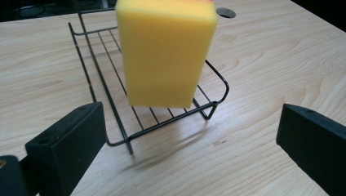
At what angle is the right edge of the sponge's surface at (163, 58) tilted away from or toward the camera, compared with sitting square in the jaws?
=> Away by 3°.
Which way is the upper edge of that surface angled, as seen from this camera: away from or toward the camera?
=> Toward.
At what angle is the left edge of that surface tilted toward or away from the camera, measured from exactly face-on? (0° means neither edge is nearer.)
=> Toward by 1°.
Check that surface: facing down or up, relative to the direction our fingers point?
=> Down.
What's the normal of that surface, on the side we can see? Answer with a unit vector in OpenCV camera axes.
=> [0.05, 0.78, -0.62]
